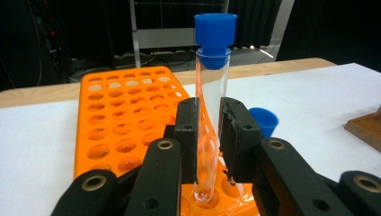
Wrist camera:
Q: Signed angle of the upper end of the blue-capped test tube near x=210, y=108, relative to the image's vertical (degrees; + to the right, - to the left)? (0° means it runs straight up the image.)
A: 3
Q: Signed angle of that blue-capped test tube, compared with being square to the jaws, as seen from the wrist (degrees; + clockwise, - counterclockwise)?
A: 0
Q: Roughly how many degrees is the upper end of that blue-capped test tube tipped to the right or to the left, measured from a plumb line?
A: 4 degrees left
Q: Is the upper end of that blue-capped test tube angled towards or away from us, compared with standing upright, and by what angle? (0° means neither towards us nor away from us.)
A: 5 degrees away
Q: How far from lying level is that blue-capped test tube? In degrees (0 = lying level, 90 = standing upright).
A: 84 degrees
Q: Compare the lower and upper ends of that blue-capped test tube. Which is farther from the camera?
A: Lower
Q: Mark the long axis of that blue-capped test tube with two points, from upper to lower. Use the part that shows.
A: x=215, y=13 and x=204, y=202
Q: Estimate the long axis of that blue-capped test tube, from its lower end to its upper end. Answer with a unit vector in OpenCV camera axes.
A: [0.00, -0.87, -0.50]
